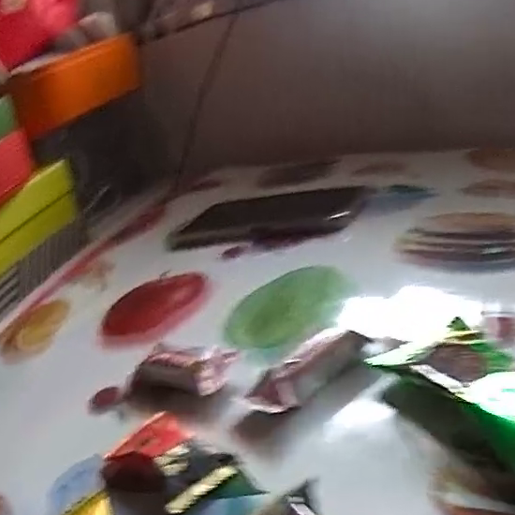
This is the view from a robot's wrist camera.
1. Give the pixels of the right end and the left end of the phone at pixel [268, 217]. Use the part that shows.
[371, 204] and [166, 235]
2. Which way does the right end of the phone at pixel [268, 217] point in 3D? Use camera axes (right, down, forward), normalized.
[0.88, -0.09, -0.46]
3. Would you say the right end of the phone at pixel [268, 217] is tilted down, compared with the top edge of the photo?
no
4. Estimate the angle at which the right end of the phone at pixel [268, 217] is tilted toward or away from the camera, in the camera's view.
toward by 27 degrees
